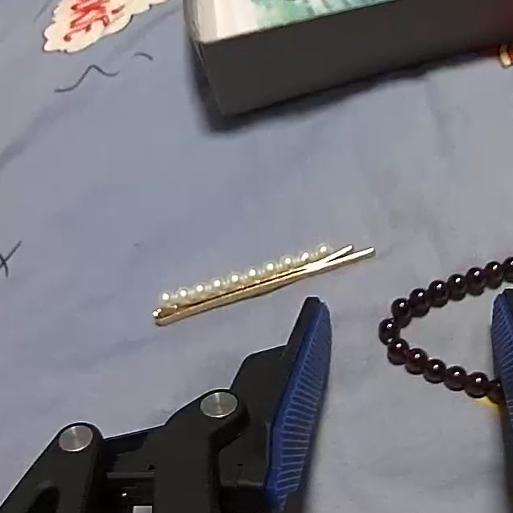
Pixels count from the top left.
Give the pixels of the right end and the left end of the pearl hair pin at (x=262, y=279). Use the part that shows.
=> (x=372, y=244) and (x=152, y=313)
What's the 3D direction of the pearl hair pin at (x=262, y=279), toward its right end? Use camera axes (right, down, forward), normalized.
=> (0.95, -0.30, -0.07)
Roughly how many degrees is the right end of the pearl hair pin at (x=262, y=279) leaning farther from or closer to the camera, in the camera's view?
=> 5° closer.
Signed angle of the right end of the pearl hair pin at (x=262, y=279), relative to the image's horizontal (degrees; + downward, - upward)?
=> -17
